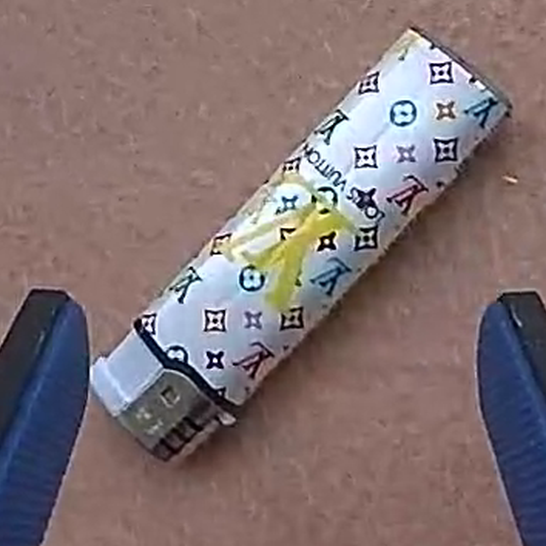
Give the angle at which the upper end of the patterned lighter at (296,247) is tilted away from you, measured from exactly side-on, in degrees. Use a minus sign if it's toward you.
-7
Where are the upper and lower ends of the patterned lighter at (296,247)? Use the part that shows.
(469,61) and (119,427)
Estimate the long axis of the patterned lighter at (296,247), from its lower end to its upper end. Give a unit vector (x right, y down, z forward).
(0.68, -0.71, -0.15)
